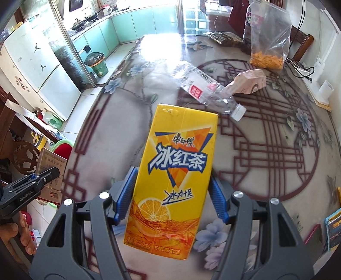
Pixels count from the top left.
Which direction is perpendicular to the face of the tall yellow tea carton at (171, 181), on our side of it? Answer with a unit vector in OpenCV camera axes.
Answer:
[-0.05, -0.29, -0.96]
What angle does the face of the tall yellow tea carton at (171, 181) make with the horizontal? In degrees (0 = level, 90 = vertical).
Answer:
9°.
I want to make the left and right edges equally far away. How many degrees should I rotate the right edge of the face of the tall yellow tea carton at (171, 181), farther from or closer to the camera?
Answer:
Turn it 2° farther from the camera.
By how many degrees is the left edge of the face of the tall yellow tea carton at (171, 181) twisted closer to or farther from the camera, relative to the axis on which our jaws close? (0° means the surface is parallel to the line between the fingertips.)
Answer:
2° farther from the camera.
